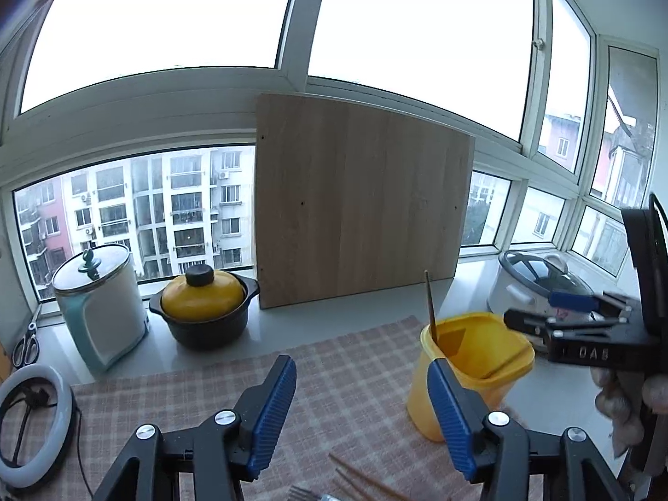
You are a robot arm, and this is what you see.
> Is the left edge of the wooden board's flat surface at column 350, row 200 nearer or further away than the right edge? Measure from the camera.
Nearer.
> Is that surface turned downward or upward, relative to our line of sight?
Down.
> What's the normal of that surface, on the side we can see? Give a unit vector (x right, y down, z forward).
[0.42, 0.28, -0.86]
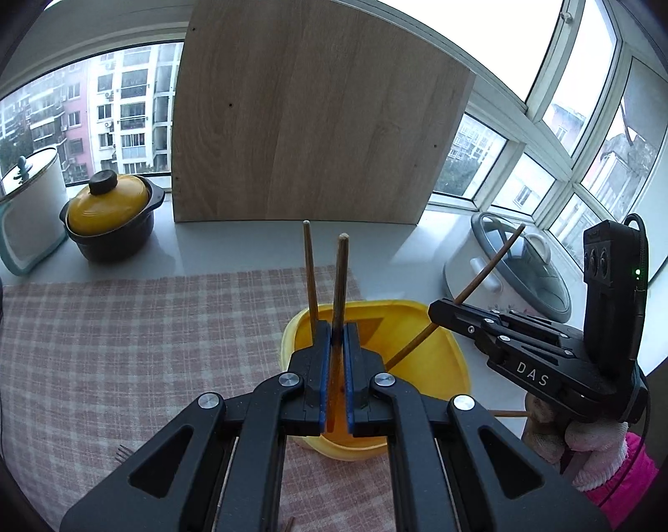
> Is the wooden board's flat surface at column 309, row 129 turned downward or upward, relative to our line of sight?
Down.
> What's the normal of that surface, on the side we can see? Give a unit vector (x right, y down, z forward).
[0.36, 0.65, -0.67]
